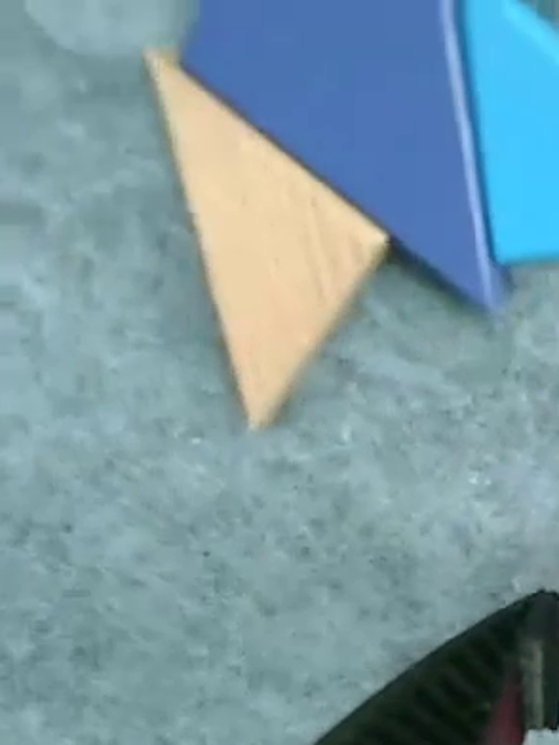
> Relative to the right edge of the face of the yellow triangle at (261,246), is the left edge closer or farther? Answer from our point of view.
farther
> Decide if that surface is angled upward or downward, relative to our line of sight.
down
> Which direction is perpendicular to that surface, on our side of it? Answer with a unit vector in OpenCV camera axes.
x=-0.38, y=0.31, z=-0.87
